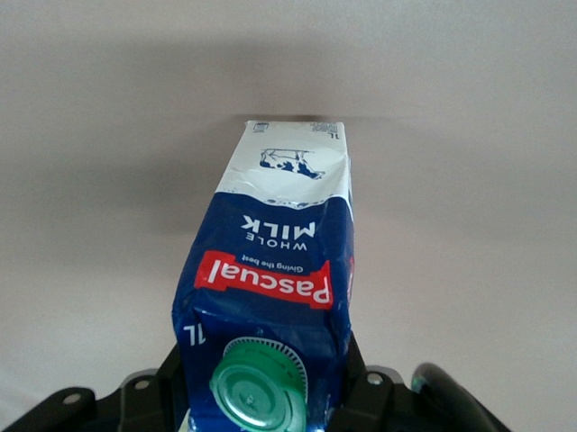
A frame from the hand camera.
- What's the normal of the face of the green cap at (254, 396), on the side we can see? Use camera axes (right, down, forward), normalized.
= (-0.25, 0.37, -0.89)
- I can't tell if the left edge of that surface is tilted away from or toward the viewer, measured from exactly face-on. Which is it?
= away
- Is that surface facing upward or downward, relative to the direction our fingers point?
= down
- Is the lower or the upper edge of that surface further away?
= lower
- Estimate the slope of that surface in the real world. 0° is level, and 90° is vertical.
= 13°
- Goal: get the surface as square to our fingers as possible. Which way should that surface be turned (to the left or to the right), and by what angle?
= turn it 16° right
